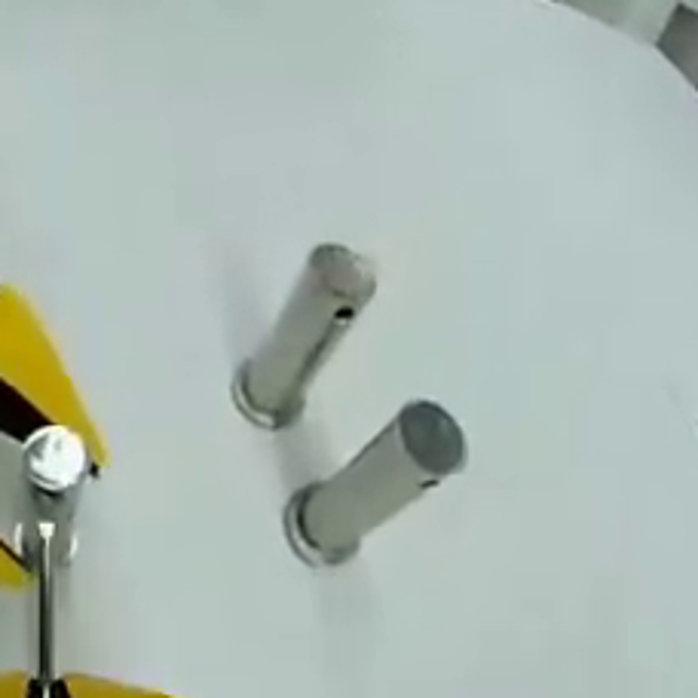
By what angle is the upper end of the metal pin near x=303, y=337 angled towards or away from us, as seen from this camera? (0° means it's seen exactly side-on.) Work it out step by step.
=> Ends: upper x=354, y=253; lower x=249, y=419
Axis, lower to upper (right, down, forward): x=0.43, y=-0.55, z=-0.72
Result: 49° towards
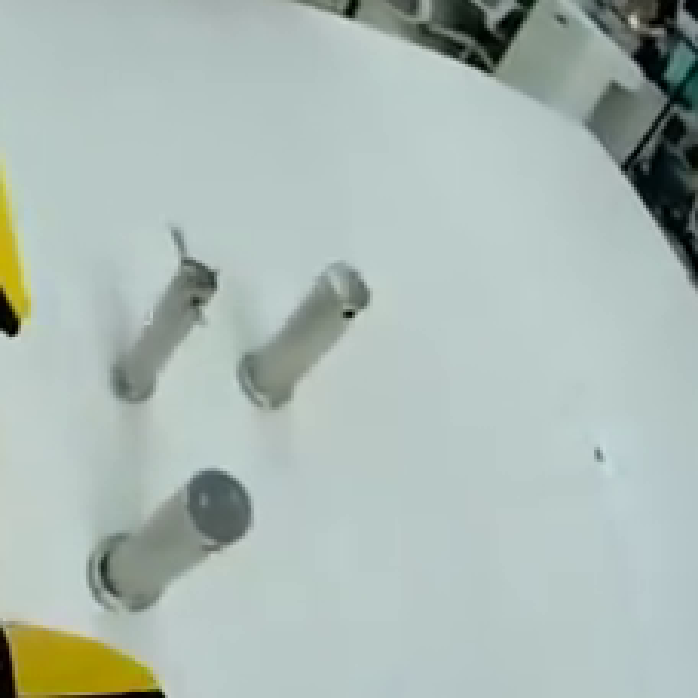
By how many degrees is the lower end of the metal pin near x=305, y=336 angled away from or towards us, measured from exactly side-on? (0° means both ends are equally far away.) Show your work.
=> Ends: lower x=250, y=397; upper x=357, y=274
Axis, upper to lower (right, down, forward): x=-0.57, y=0.55, z=0.61
Result: 40° away
